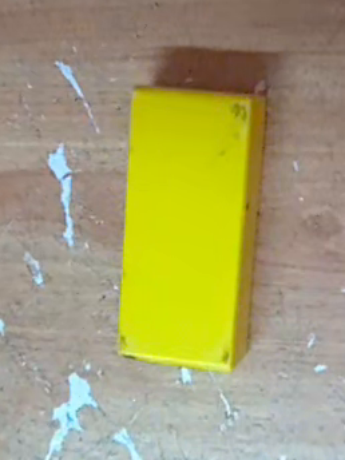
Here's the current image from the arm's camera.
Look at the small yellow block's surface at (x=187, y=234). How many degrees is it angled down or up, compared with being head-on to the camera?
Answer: down by 7°
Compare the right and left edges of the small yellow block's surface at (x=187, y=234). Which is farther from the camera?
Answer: left
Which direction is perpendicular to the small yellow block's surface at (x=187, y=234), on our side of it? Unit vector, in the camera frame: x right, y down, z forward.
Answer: [-0.31, 0.11, -0.94]
